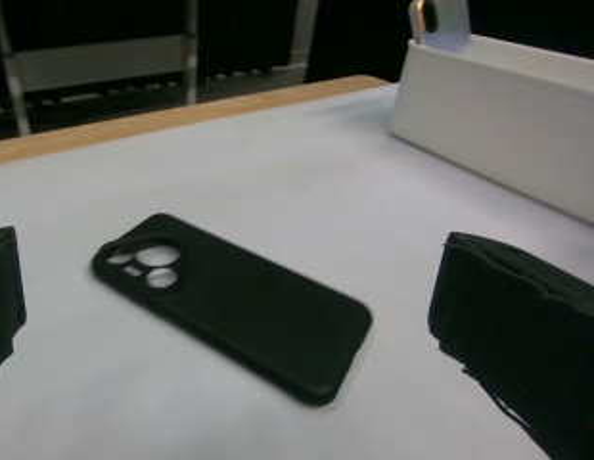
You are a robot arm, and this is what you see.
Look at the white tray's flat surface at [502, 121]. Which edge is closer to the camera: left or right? the right edge
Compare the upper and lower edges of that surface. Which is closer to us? the upper edge
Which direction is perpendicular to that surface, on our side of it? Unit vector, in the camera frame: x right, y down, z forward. [-0.73, 0.36, -0.59]
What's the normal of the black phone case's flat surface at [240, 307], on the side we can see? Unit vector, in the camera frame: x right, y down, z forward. [0.18, -0.79, -0.58]
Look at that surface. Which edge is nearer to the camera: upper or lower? the lower edge
